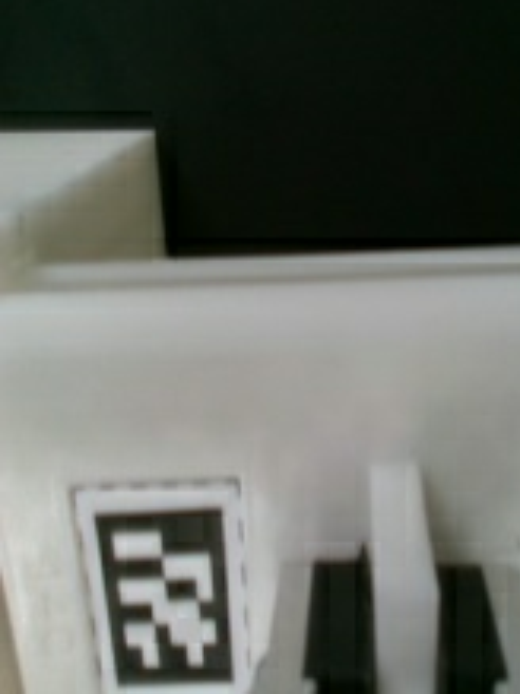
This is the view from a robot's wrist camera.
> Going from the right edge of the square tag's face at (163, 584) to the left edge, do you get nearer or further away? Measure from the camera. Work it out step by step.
Normal (right, down, forward): (-0.16, 0.36, -0.92)
Result: further away
